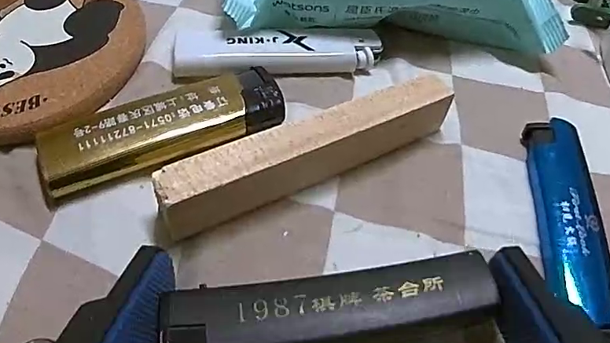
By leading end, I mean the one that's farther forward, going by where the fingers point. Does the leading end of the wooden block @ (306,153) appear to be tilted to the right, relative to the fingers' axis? Yes.
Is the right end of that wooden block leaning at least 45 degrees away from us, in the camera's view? No.
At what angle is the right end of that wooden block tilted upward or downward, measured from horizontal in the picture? Up by 21 degrees.
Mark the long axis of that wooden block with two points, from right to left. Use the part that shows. (454,96) and (158,208)
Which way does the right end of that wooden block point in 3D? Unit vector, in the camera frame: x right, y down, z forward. (0.85, -0.34, 0.39)
